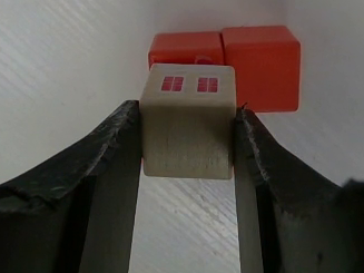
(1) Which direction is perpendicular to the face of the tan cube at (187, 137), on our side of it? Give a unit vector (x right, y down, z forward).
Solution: [-0.08, 0.47, -0.88]
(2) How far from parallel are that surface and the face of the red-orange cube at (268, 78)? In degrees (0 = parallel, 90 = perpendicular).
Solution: 4°
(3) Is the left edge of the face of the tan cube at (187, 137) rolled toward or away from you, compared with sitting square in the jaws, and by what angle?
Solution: away by 1°
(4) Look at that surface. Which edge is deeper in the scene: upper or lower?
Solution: lower
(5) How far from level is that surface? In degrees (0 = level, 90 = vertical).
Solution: 3°
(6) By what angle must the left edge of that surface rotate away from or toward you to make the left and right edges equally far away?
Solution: turn it toward me by 4°
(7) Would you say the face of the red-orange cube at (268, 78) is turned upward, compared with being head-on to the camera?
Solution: nope
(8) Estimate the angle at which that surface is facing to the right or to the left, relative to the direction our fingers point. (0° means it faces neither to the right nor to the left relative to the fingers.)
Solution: right by 3°
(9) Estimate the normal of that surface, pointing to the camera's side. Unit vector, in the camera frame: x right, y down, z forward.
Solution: [-0.02, 0.44, -0.90]
